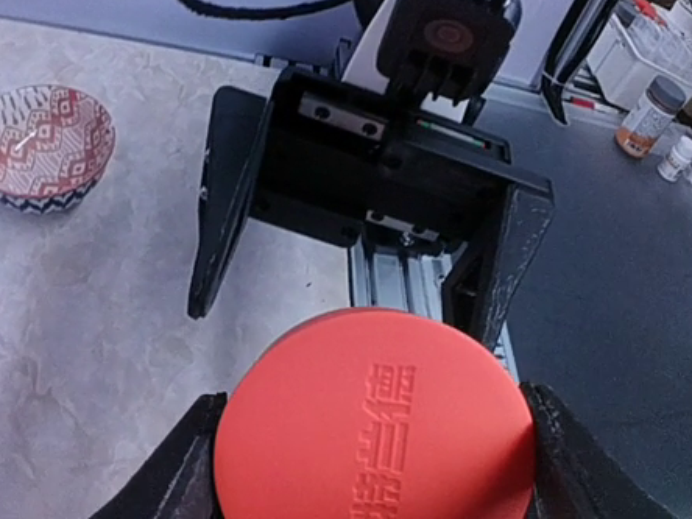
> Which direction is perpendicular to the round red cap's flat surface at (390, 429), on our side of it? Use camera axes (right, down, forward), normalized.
(0.03, -0.12, -0.99)
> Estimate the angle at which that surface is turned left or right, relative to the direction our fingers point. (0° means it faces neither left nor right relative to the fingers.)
right by 6°
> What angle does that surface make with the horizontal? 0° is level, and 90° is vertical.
32°
